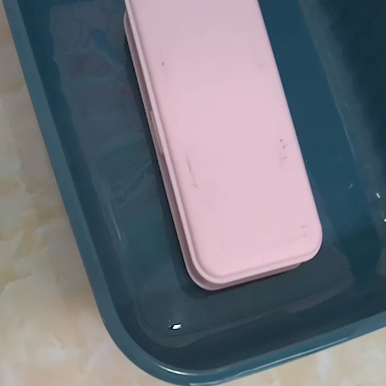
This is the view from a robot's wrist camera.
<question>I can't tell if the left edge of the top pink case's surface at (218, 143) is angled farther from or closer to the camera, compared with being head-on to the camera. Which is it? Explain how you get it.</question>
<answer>Normal (right, down, forward): x=0.21, y=-0.40, z=-0.89
Result: Closer</answer>
